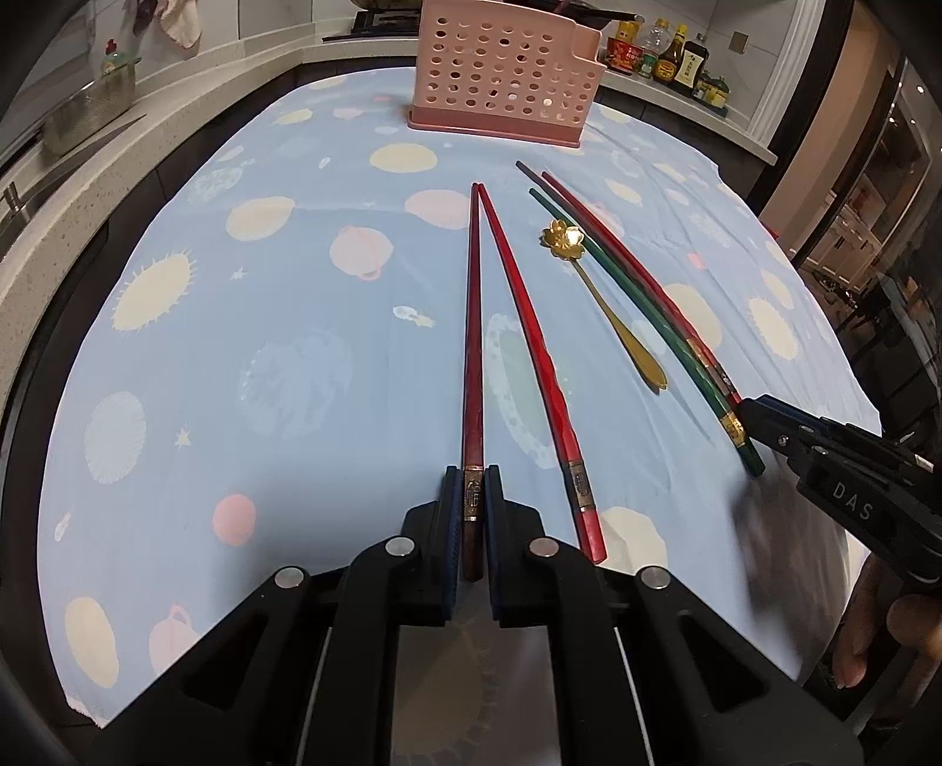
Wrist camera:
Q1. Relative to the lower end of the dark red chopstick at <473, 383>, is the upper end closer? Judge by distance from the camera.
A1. no

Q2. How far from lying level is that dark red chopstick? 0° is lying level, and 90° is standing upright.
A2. 1 deg

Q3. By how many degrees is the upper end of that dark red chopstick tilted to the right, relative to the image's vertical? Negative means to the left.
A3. 0

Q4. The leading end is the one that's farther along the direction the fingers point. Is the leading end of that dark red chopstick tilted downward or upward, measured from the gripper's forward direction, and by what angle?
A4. upward by 43 deg

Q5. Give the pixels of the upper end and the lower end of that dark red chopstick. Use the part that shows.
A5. <474, 184> and <471, 581>

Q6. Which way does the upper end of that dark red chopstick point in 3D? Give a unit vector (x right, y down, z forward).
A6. (0.01, -0.85, 0.52)

